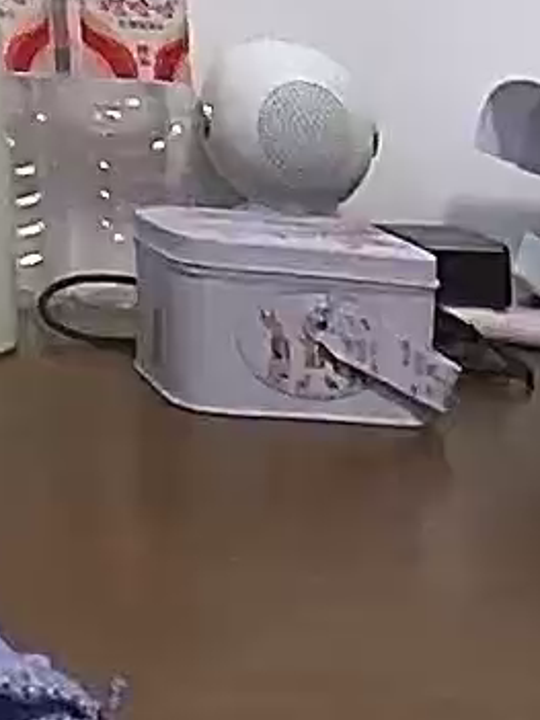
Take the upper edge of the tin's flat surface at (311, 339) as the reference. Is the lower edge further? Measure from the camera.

yes

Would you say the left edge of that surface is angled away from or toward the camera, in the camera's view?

toward

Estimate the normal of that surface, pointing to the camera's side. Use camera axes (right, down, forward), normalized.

(0.29, 0.18, -0.94)

